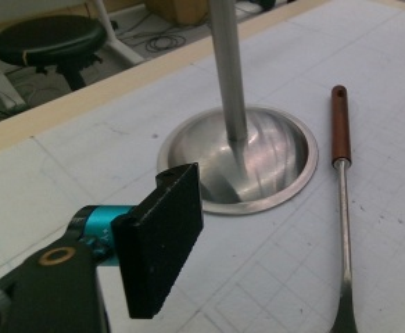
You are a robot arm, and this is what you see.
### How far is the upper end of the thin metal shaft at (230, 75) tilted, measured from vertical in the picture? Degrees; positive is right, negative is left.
-8

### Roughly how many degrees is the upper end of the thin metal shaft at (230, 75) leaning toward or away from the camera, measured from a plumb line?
toward by 1°

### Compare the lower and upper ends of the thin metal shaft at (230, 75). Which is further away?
lower

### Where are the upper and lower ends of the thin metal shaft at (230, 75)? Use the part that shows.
(220, 0) and (239, 141)

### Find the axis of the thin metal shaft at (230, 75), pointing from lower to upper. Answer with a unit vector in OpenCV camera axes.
x=-0.19, y=-0.68, z=-0.71

